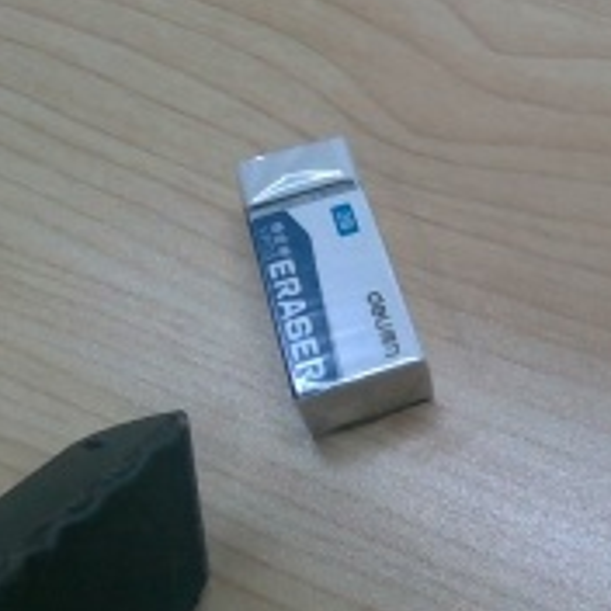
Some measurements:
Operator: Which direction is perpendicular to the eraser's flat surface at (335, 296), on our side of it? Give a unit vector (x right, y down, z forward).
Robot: [-0.22, -0.53, -0.82]
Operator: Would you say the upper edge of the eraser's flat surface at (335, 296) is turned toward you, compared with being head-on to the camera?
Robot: no
